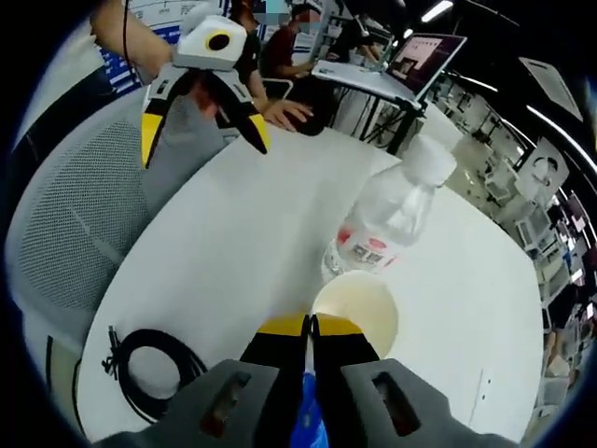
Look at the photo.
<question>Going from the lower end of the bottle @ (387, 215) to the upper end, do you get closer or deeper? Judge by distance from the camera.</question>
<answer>closer</answer>
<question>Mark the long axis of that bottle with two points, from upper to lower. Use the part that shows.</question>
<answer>(444, 148) and (324, 279)</answer>
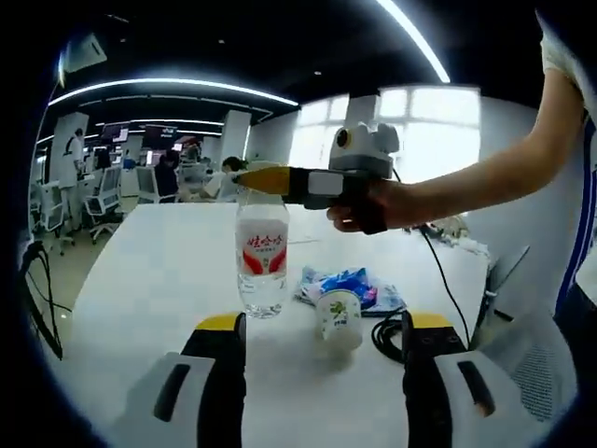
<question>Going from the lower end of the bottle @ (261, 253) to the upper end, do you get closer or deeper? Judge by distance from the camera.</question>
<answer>closer</answer>
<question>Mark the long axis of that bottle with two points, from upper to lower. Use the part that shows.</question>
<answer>(264, 189) and (262, 317)</answer>
